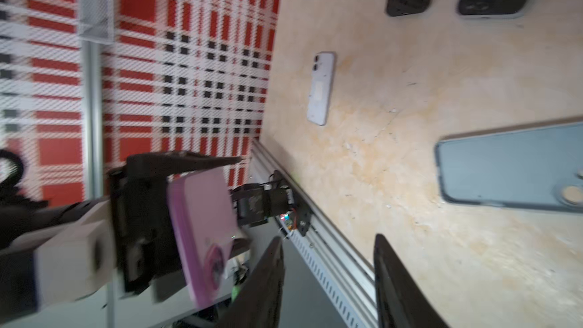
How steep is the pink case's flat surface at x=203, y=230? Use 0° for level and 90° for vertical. 28 degrees
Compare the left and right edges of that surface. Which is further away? right
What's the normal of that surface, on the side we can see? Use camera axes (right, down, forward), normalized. x=0.95, y=-0.30, z=0.08
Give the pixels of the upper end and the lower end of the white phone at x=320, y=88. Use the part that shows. x=326, y=51 and x=315, y=124
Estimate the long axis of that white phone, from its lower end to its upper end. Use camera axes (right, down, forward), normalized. x=0.12, y=-0.92, z=-0.36
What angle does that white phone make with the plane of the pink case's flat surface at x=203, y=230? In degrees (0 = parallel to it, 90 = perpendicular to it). 22 degrees
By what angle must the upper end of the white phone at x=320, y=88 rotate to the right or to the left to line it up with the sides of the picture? turn it 9 degrees left
